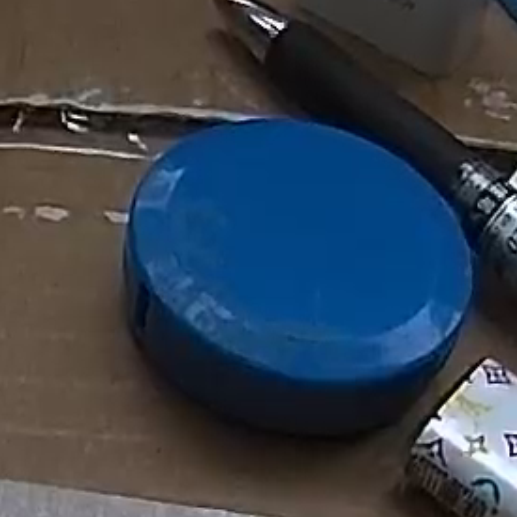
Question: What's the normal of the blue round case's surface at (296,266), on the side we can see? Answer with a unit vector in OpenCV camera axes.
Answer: x=0.14, y=-0.64, z=-0.75

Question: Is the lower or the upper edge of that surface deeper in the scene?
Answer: upper

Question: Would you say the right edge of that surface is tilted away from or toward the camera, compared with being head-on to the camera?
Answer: away

